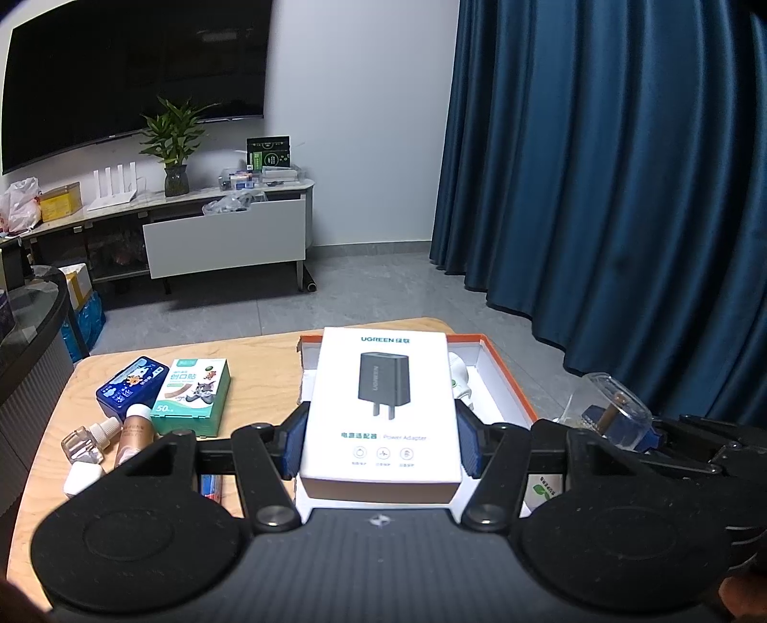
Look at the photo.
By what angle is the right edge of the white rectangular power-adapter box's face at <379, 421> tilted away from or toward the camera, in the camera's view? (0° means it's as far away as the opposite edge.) 2 degrees away.
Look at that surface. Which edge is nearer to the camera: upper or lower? Lower.
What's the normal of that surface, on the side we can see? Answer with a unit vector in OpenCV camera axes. x=0.04, y=-0.74, z=-0.67
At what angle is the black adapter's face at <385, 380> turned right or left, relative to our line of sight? 4 degrees right.
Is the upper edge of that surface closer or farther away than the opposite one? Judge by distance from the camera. Farther away.
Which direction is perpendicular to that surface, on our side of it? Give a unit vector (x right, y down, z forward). x=0.04, y=-0.75, z=-0.66
